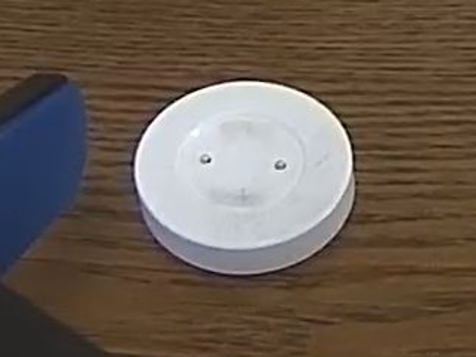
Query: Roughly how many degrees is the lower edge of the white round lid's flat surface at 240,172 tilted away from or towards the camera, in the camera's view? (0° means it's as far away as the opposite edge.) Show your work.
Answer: Normal (right, down, forward): [-0.11, -0.56, -0.82]
Result: 35 degrees towards
